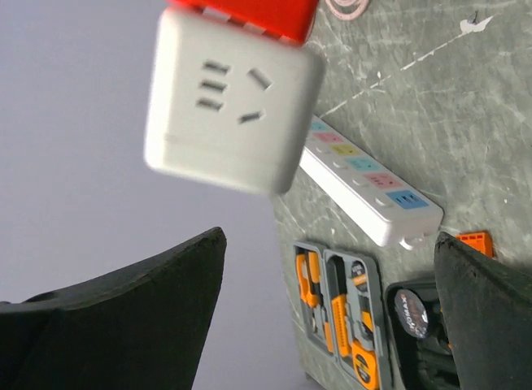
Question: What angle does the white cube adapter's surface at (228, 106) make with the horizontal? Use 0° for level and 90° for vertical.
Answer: 67 degrees

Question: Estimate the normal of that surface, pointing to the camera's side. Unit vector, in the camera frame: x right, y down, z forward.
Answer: (-0.05, 0.34, -0.94)

